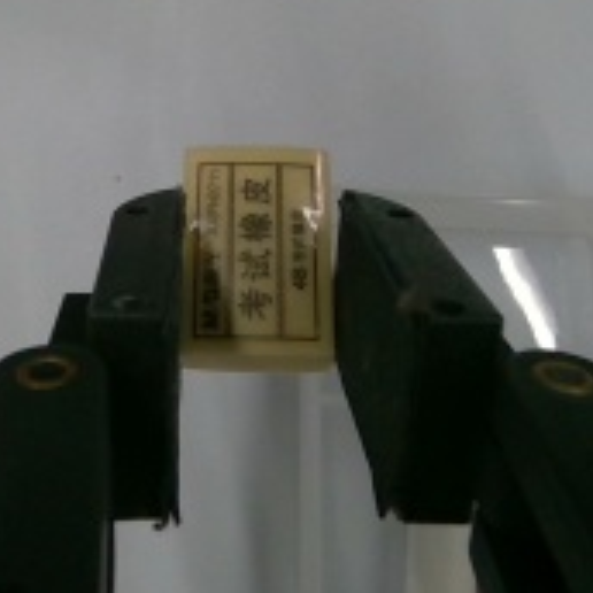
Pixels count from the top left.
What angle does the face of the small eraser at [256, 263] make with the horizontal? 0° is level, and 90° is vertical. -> 6°
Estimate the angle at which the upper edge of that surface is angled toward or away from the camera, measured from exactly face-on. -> 14° away
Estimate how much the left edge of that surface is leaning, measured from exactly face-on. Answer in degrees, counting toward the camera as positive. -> 1
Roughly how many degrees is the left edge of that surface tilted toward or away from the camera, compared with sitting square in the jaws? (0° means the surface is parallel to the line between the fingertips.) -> 5° away
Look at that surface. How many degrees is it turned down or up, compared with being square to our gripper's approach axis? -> 37° up
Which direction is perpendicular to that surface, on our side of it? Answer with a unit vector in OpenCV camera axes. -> (0.07, -0.21, -0.98)
